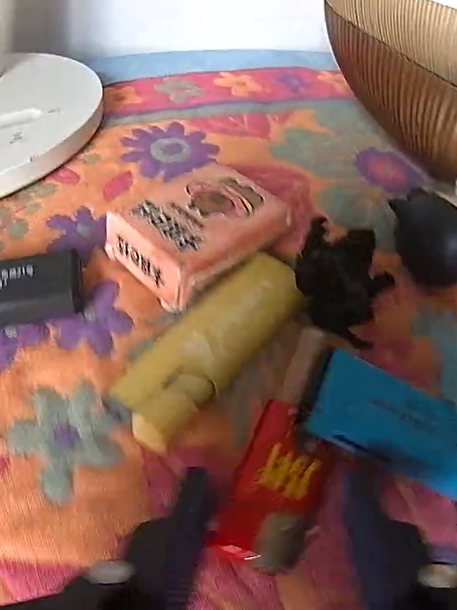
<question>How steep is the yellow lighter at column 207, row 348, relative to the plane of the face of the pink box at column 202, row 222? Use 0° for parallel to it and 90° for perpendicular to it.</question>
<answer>1°.</answer>
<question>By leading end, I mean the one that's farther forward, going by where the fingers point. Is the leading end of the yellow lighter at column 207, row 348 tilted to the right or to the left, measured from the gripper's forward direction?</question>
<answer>Right.</answer>
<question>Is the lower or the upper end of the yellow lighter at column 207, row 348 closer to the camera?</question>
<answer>Lower.</answer>
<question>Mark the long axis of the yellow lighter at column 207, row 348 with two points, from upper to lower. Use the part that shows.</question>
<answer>column 289, row 267 and column 127, row 431</answer>
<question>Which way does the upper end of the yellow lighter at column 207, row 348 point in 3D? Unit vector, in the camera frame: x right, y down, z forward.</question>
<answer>[0.58, -0.55, 0.60]</answer>
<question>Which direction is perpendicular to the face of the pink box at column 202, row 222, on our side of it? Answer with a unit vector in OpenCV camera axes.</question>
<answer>[0.12, -0.65, -0.75]</answer>
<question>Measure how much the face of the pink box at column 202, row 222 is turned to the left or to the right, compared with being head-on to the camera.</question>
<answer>8° right.</answer>
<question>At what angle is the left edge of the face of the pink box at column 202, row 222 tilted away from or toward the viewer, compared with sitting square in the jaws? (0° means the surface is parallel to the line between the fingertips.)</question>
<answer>10° toward.</answer>
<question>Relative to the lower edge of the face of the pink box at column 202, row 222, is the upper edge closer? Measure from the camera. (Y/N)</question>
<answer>N</answer>
